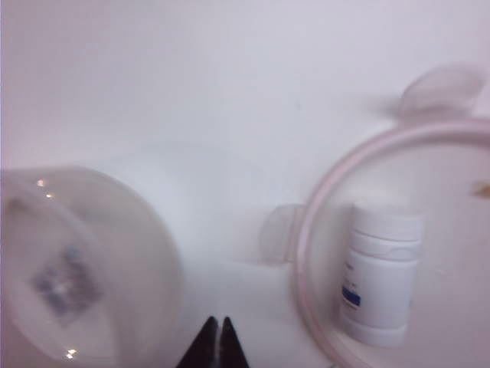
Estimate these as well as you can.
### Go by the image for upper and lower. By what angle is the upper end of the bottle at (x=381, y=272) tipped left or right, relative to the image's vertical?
7° right

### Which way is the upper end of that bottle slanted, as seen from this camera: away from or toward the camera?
toward

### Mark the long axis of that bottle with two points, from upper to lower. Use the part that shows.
(x=389, y=204) and (x=372, y=345)

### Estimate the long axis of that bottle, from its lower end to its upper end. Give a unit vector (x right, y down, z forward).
(0.04, -0.98, -0.19)

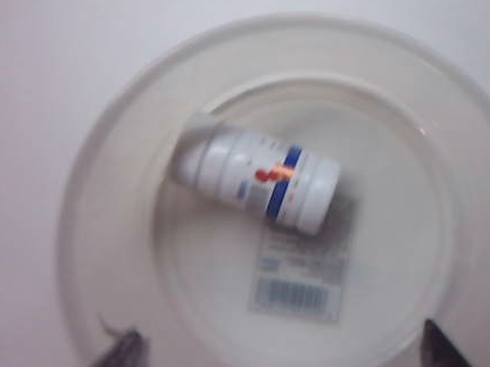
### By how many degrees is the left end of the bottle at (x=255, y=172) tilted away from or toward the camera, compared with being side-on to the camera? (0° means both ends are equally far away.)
3° away

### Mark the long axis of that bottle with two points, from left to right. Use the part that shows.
(x=176, y=144) and (x=331, y=200)

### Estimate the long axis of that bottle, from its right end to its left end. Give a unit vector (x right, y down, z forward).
(-0.93, -0.35, 0.07)

